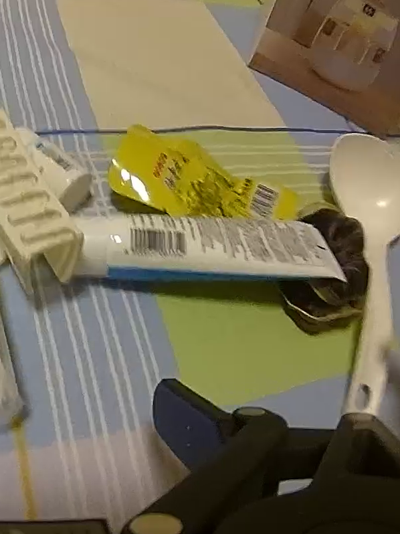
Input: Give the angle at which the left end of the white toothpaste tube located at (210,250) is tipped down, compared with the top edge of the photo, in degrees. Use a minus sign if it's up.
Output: 0
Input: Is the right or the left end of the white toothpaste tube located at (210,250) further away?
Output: Right.
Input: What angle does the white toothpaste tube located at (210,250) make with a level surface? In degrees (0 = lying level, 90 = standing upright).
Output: 5°.
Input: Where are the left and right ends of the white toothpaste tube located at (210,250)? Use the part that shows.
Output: (73,250) and (345,251)
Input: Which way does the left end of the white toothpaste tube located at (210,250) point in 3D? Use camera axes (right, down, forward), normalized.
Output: (-0.94, 0.00, -0.34)
